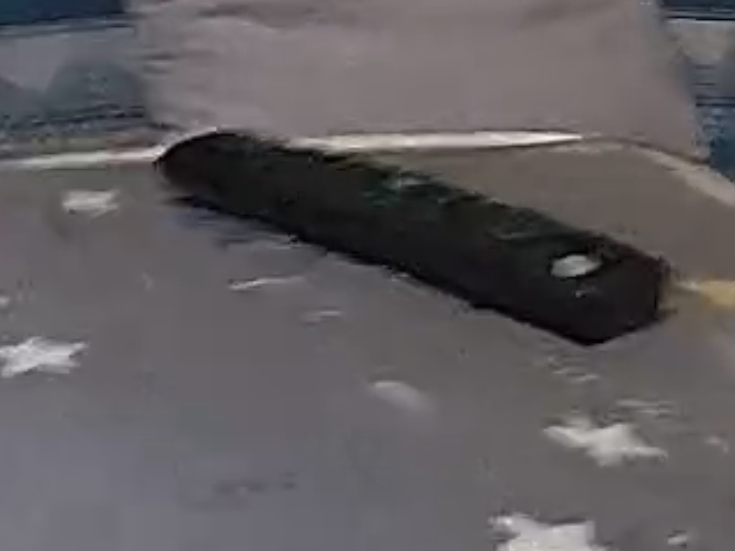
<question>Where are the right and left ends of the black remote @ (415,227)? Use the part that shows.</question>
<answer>(664,319) and (159,150)</answer>
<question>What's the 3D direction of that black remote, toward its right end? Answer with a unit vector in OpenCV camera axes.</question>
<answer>x=0.74, y=0.23, z=-0.64</answer>
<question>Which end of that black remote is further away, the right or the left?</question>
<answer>The left end</answer>
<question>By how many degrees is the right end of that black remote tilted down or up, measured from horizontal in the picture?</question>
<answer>Down by 18°</answer>
